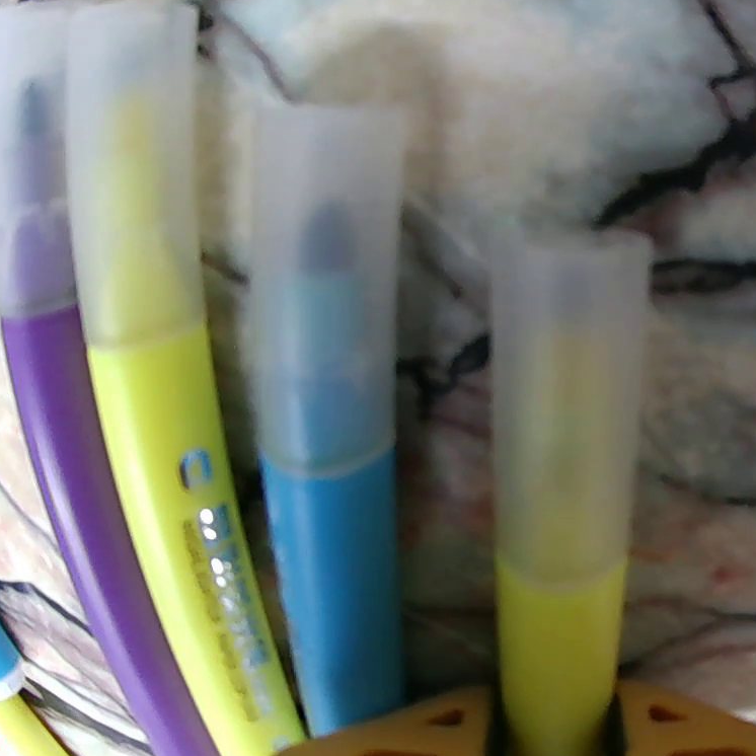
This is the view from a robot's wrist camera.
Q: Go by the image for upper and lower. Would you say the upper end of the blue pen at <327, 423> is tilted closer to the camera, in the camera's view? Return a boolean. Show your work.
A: Ends: upper <333, 106>; lower <358, 733>
Axis, lower to upper (right, down, forward): [0.01, -0.96, -0.29]
Result: true
